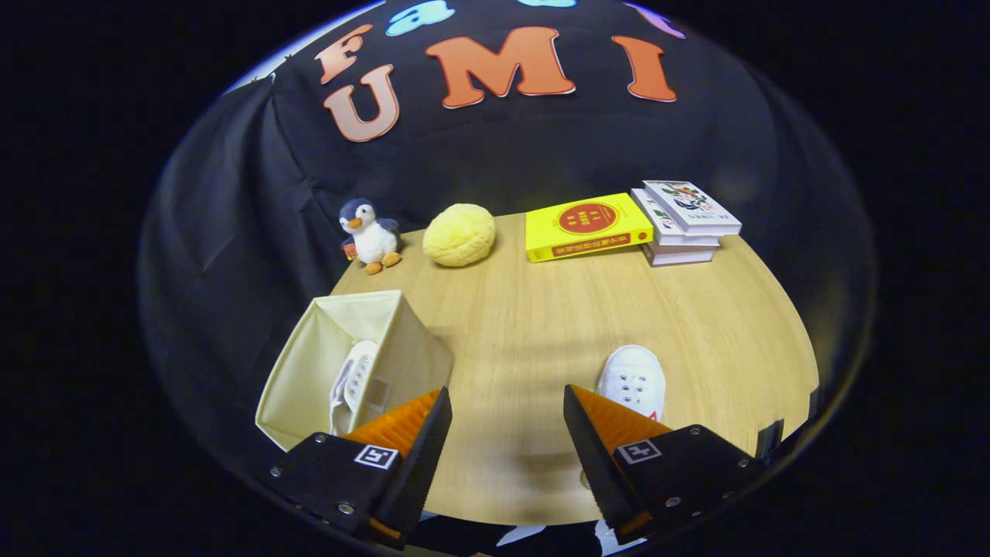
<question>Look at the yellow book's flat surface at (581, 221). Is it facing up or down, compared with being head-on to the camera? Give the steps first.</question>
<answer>Normal (right, down, forward): x=-0.36, y=-0.68, z=-0.64
Result: up</answer>
